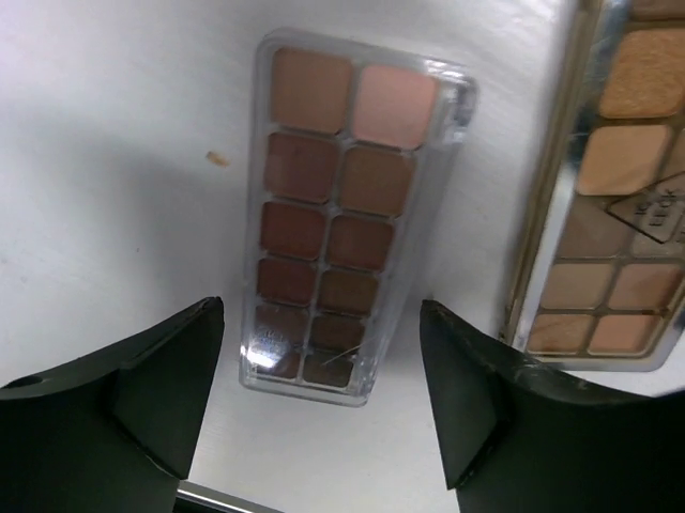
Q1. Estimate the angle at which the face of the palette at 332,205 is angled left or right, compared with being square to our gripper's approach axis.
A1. Left by 4°

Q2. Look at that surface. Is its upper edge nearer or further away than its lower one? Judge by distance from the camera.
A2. Nearer

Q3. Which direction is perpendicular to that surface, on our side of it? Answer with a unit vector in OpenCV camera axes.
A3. (-0.06, 0.58, -0.82)

